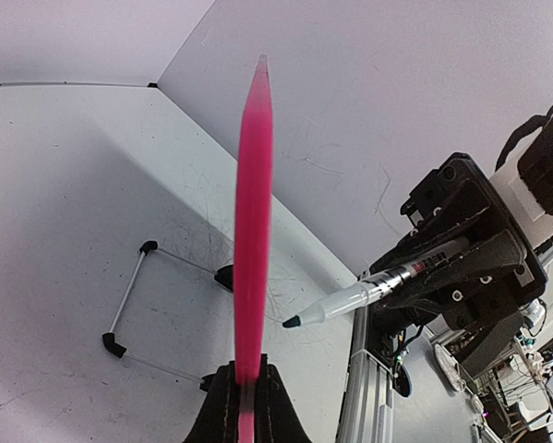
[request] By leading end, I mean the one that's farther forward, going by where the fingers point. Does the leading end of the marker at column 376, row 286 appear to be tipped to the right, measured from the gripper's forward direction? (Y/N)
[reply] Y
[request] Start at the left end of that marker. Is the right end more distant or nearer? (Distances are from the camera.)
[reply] more distant
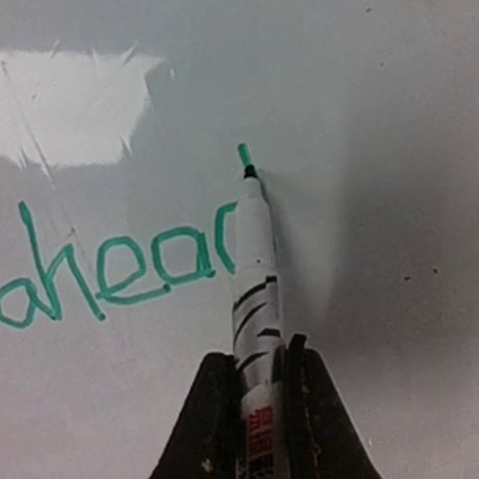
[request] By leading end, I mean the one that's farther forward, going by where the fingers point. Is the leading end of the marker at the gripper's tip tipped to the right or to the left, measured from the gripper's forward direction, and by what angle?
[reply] left by 2 degrees
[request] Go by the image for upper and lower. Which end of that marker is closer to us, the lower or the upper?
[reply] lower
